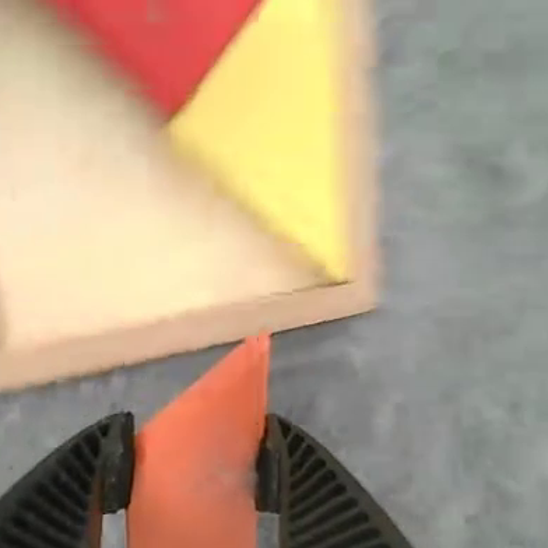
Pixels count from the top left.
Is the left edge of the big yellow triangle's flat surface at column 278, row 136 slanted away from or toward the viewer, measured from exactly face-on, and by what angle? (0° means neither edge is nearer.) Toward by 30°
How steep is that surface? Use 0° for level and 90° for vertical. 6°
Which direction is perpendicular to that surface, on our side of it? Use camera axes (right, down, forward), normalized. x=0.49, y=0.10, z=-0.87
